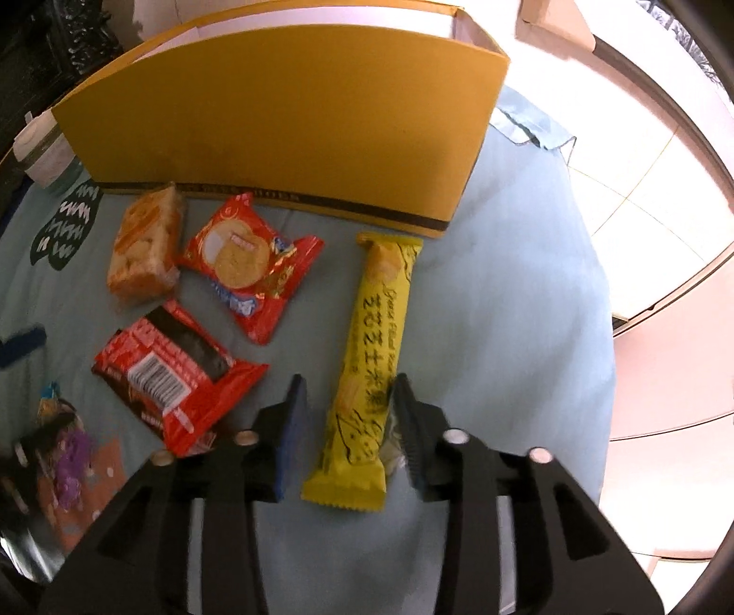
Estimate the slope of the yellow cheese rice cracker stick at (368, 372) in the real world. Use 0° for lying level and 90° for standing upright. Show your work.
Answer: Ends: upper (393, 233); lower (339, 507)
Axis, lower to upper (right, down, forward): [0.18, -0.91, 0.38]
Up: [0.05, -0.40, -0.92]
Result: 2 degrees
